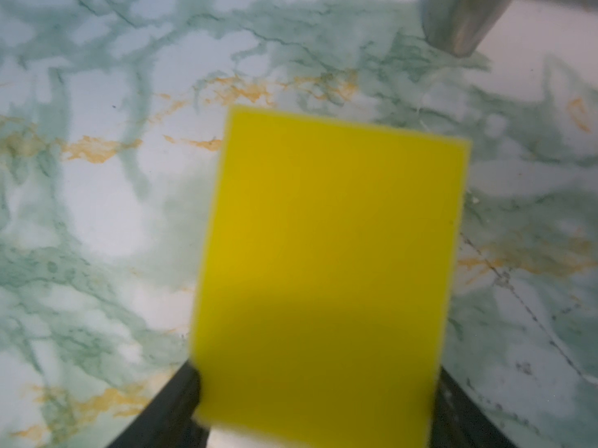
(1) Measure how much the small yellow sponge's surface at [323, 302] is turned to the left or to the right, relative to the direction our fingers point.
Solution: 7° left.
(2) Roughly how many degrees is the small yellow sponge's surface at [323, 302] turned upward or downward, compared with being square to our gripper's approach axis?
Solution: 30° up.
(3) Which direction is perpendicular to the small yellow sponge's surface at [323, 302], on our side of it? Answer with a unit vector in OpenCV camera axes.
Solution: (-0.13, 0.03, -0.99)
